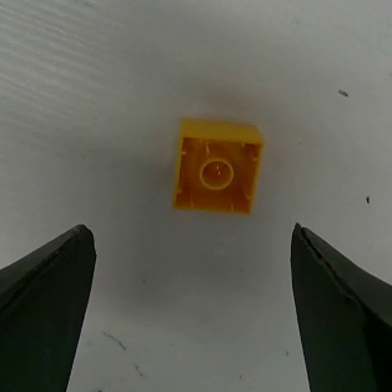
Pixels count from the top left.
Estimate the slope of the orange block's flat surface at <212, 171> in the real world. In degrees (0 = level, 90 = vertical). 6°
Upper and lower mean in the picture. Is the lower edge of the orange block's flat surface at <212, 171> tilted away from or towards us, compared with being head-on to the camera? Away
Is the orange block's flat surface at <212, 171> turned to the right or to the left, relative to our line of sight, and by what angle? Right by 3°
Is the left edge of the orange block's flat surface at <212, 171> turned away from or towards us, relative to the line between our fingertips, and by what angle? Towards by 3°
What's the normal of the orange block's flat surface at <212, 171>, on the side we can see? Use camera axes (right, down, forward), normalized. x=0.02, y=0.35, z=-0.94
